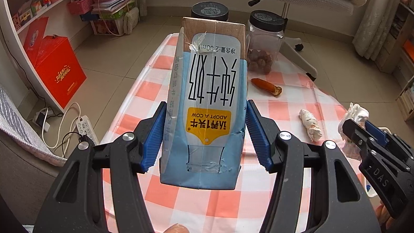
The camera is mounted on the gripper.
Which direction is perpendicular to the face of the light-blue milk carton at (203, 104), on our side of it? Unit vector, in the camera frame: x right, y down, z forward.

[0.10, 0.02, -0.99]

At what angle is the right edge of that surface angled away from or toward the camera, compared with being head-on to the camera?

5 deg away

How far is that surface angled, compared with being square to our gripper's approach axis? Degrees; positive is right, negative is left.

6

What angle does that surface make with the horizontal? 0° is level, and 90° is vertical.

32 deg

